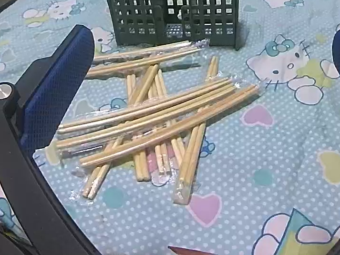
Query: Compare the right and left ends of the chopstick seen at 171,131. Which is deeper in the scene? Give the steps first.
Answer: Ends: right 258,86; left 80,165
Axis, left to right (right, down, forward): (0.87, -0.43, 0.25)
Result: The right end.
